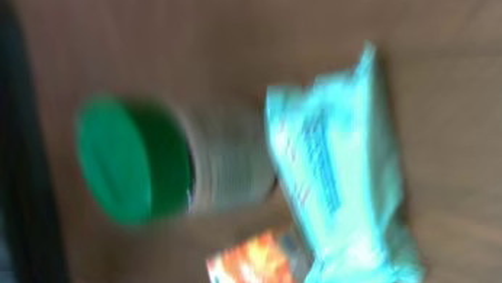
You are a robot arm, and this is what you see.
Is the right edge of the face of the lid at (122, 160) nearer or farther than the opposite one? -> nearer
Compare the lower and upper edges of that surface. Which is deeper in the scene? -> lower
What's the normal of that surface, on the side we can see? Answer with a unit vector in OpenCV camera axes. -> x=-0.74, y=0.11, z=-0.66
